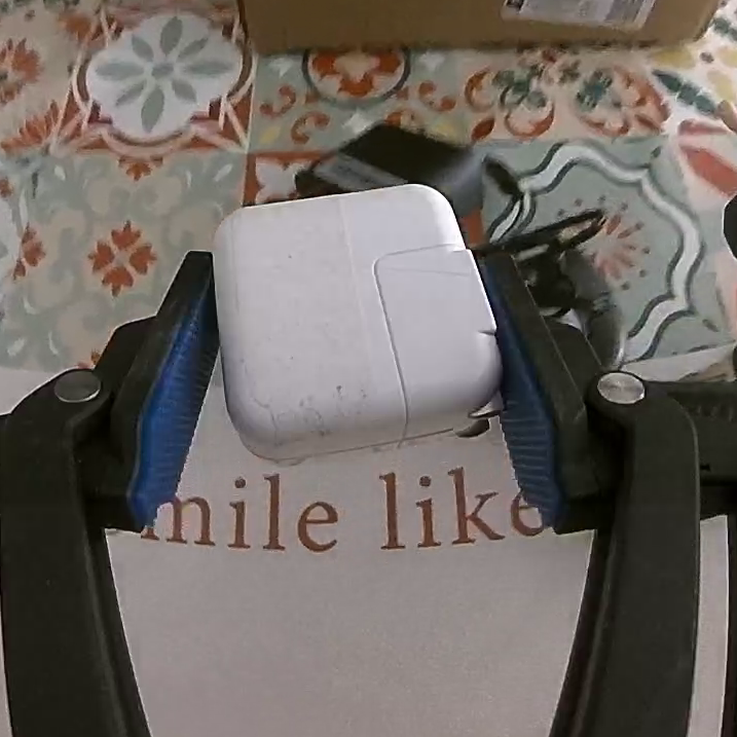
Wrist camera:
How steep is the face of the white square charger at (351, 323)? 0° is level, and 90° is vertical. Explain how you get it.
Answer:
Normal (right, down, forward): [0.02, -0.29, -0.96]
Up: [0.01, -0.30, -0.95]
Result: 1°
